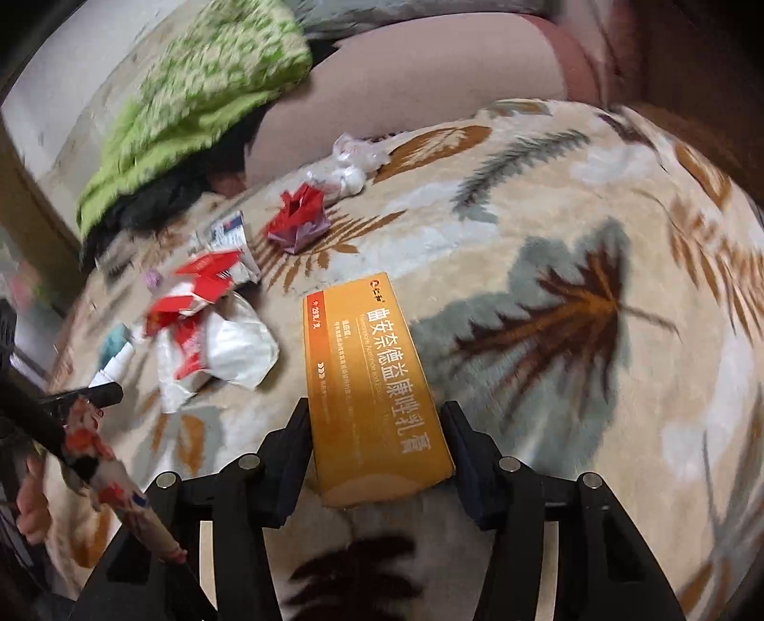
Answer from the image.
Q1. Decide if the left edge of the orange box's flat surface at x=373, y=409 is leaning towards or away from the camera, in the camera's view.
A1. away

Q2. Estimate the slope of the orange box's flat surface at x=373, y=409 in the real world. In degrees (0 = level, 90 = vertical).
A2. 10°

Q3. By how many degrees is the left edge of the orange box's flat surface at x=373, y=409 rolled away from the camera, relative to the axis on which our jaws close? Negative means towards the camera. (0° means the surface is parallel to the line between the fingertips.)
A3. 10

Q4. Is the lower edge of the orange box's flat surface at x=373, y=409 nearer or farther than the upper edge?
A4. nearer

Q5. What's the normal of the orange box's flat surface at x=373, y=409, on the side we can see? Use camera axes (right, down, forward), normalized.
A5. [-0.15, -0.60, -0.79]

